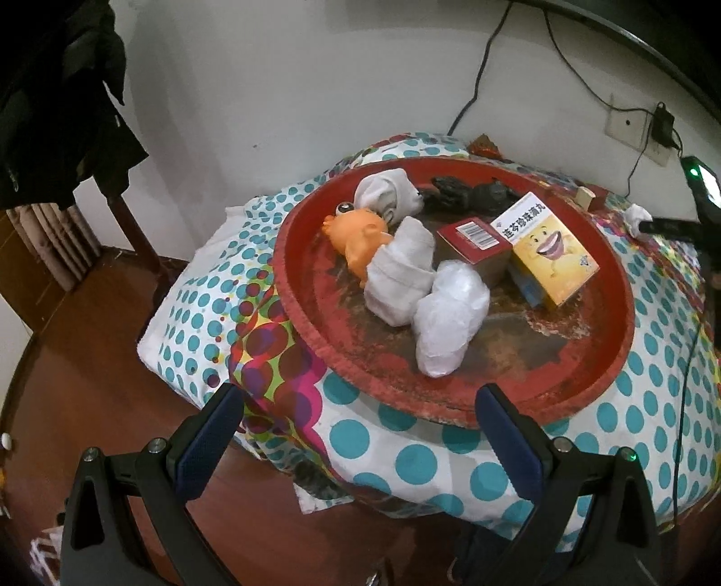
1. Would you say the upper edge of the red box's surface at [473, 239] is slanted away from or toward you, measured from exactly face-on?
Away from me.
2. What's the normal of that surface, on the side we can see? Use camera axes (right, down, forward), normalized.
x=-0.15, y=-0.65, z=-0.75
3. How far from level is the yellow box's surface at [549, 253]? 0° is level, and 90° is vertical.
31 deg.
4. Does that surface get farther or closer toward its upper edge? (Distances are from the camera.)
Farther.
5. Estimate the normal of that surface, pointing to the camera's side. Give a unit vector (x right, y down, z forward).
x=-0.41, y=-0.25, z=-0.88
